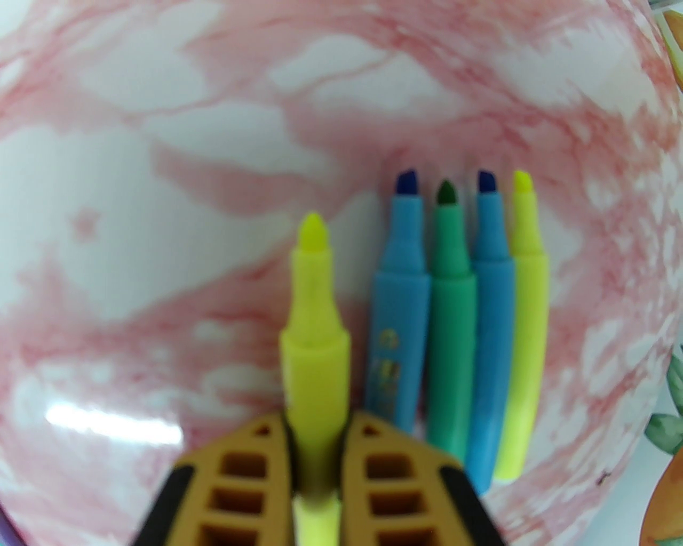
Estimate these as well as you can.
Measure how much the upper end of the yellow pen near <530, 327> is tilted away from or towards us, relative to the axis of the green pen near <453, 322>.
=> Towards us by 1°
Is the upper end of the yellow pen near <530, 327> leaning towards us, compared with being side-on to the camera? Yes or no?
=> Yes
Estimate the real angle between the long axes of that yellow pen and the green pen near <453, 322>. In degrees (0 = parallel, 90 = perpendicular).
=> 1°
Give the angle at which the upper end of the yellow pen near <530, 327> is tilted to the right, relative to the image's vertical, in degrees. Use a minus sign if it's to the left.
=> 3
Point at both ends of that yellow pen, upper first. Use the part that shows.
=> <523, 170> and <506, 480>
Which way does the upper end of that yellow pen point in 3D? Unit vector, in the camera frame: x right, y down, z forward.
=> x=-0.09, y=-0.99, z=-0.12
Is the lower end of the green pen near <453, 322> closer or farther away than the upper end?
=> Farther away
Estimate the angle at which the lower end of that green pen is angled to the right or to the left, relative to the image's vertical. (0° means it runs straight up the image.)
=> 0°
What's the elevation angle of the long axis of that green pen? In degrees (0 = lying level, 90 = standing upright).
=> 4°
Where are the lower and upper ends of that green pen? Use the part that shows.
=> <444, 461> and <446, 180>
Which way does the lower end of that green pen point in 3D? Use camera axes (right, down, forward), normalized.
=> x=0.07, y=0.99, z=0.11
